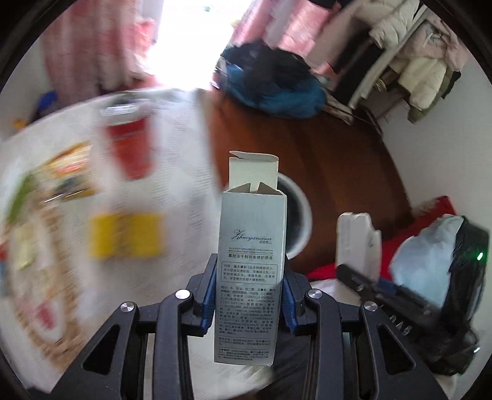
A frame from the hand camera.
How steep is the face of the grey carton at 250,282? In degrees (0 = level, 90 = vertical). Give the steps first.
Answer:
Normal (right, down, forward): x=0.00, y=-0.19, z=-0.98
Up: x=0.35, y=-0.33, z=-0.88
Result: 22 degrees
